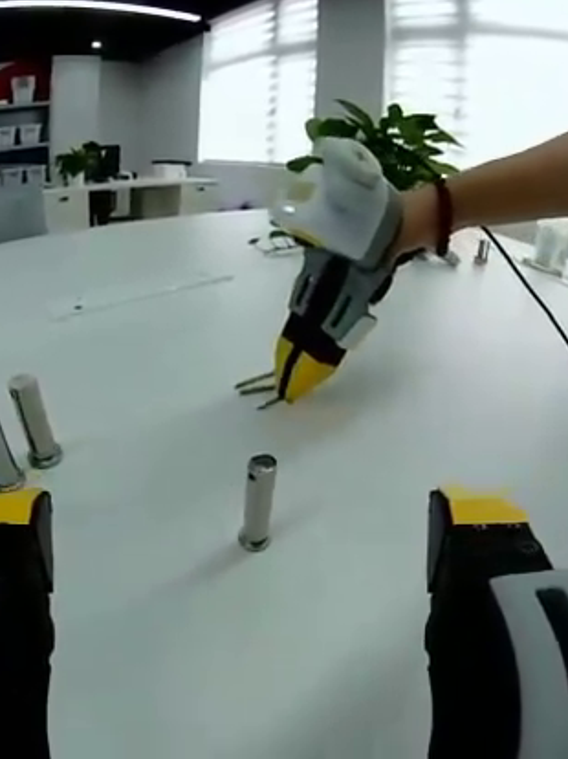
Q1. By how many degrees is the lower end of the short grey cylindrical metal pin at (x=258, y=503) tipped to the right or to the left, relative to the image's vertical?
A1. 5 degrees left.

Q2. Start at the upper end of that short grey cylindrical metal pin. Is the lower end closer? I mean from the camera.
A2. No.

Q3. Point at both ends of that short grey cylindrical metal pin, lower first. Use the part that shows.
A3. (x=253, y=551) and (x=263, y=454)

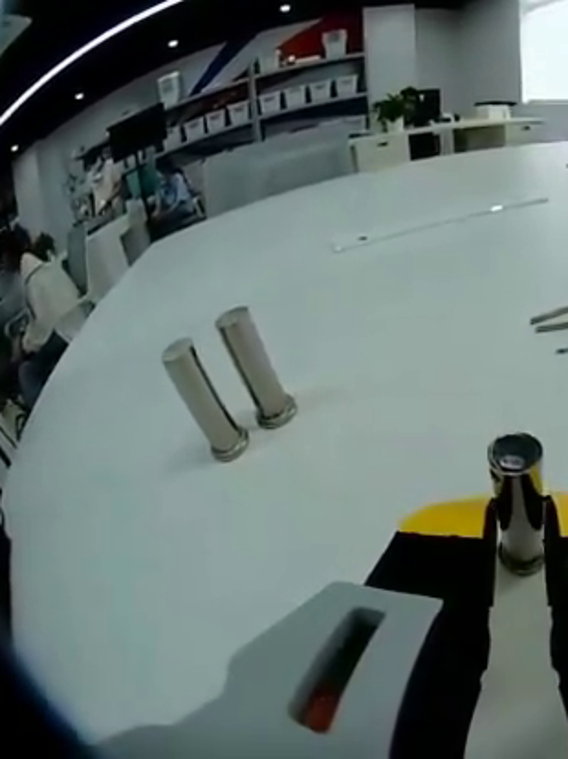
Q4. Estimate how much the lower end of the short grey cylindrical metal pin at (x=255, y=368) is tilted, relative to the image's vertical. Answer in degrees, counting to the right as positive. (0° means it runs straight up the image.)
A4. 26

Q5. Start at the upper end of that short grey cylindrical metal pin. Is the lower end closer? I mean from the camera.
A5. No.

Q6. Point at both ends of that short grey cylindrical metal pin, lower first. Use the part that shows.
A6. (x=284, y=424) and (x=229, y=310)

